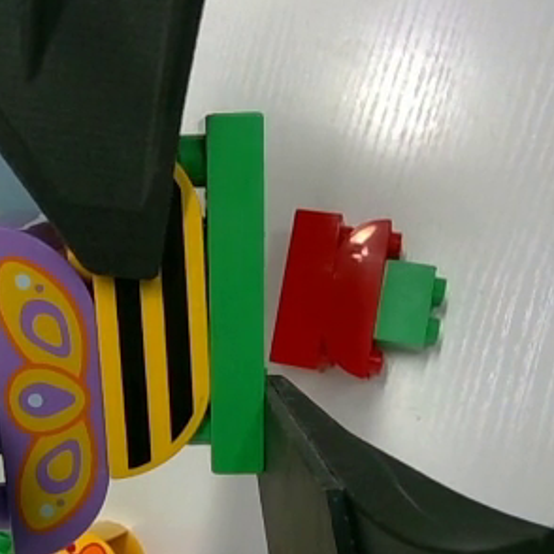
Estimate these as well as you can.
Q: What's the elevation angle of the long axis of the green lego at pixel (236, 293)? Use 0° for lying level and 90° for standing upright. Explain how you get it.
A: Ends: upper (235, 114); lower (237, 472)
Axis, lower to upper (right, down, forward): (0.00, -0.99, -0.12)
Up: (-0.15, -0.18, -0.97)
Result: 17 degrees
